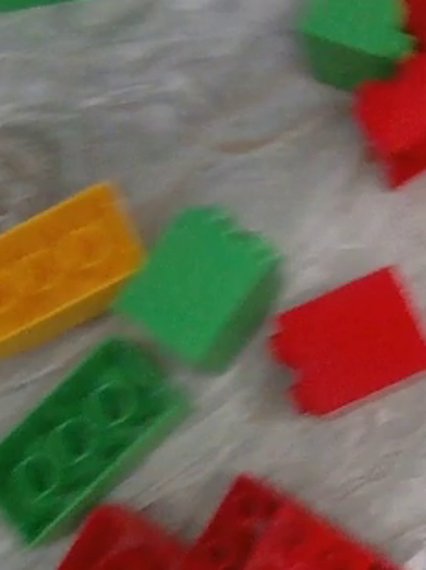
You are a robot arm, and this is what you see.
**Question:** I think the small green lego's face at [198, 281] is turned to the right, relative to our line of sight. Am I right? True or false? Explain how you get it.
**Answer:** Normal (right, down, forward): (-0.27, -0.21, -0.94)
Result: False.

